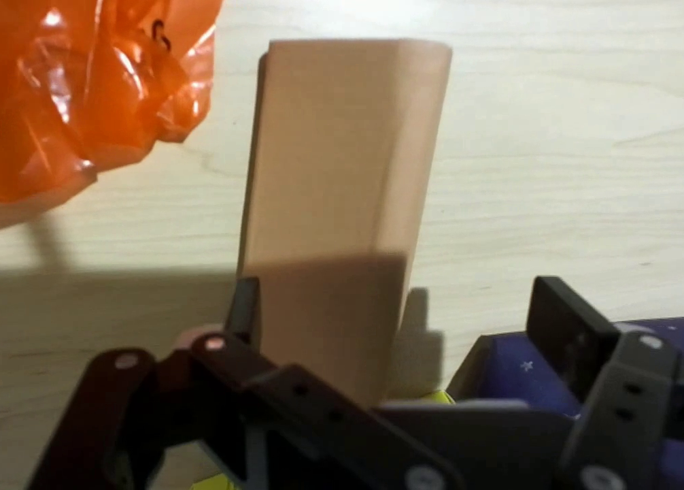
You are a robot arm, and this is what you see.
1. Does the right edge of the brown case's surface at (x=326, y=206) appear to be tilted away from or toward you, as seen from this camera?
toward me
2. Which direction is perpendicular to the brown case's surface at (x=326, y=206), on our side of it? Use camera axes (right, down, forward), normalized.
x=-0.64, y=0.09, z=-0.76
